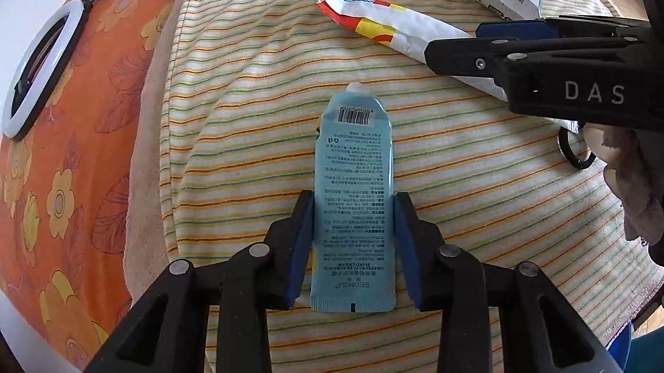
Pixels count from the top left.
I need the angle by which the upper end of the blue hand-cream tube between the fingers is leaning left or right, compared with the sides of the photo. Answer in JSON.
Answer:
{"direction": "left", "degrees": 1}
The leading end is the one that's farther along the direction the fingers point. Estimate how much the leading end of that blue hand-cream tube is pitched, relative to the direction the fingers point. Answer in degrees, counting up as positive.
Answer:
54
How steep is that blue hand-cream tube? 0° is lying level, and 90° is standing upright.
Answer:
4°
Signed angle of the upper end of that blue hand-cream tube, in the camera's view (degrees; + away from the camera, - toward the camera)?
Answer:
7
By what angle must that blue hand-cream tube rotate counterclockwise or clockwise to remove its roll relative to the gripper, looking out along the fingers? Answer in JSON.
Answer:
{"turn": "clockwise", "degrees": 1}
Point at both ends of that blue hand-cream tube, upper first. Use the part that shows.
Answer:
[352, 83] and [354, 313]
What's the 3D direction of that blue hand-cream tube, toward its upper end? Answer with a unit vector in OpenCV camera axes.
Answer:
x=0.01, y=-0.99, z=0.15
